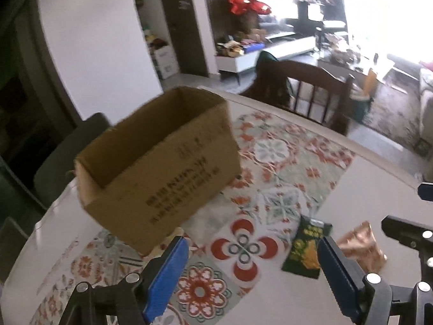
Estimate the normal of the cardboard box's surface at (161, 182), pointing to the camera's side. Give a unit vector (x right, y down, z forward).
[0.60, 0.46, -0.65]
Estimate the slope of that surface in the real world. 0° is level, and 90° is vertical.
89 degrees
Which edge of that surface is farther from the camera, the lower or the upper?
the lower edge
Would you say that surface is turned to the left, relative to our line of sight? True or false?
false
